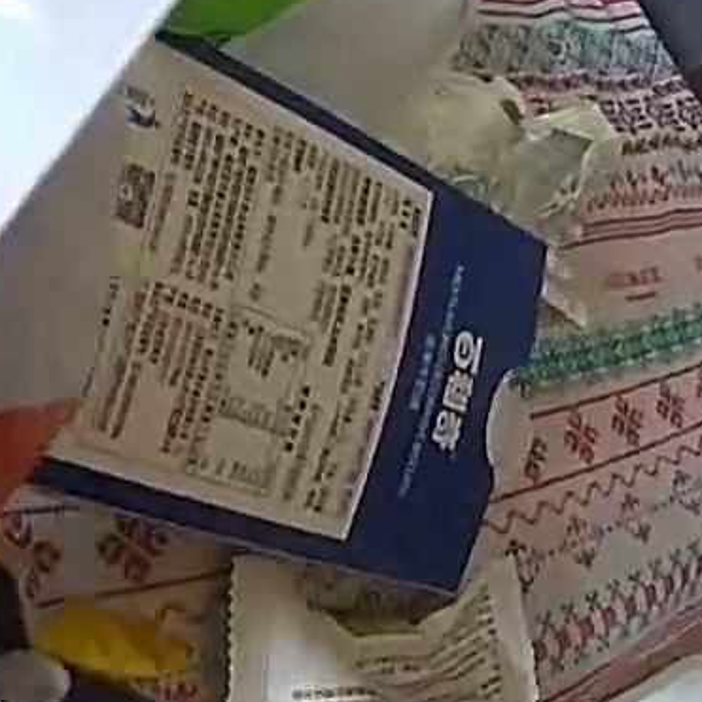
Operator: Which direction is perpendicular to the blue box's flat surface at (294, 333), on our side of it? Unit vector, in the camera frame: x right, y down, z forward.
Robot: (0.59, 0.17, -0.79)
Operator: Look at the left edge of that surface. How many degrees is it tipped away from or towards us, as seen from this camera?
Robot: towards by 34 degrees
